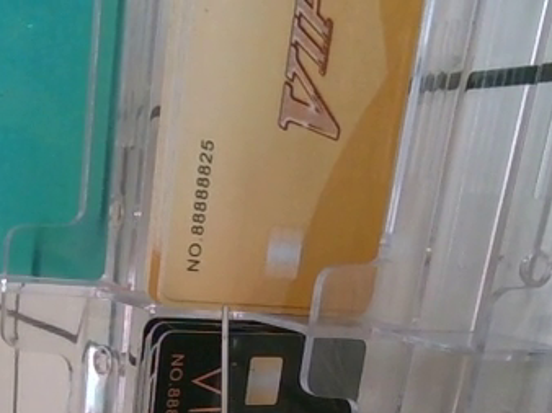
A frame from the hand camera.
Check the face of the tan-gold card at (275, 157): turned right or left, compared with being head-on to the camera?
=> right
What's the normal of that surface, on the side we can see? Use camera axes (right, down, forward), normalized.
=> (0.51, 0.03, -0.86)
